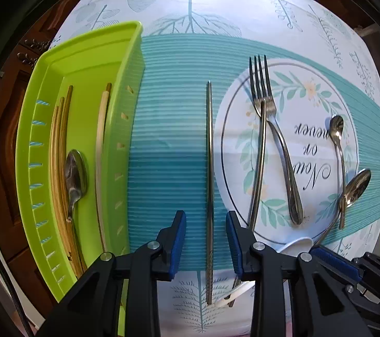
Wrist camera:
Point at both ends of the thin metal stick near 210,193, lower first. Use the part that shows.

209,304 and 208,81

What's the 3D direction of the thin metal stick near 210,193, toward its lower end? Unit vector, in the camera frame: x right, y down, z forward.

[0.02, 1.00, 0.07]

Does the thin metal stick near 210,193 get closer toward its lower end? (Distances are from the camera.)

no

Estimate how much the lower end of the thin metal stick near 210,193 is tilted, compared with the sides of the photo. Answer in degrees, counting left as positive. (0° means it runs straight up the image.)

0

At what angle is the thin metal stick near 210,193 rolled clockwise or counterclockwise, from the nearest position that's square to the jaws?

1° counterclockwise

